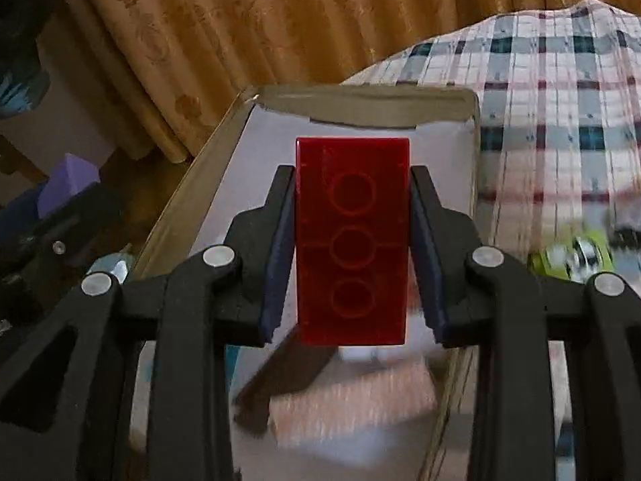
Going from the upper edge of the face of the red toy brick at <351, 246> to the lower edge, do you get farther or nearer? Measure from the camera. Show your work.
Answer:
Normal (right, down, forward): [-0.10, 0.19, -0.98]
Result: farther
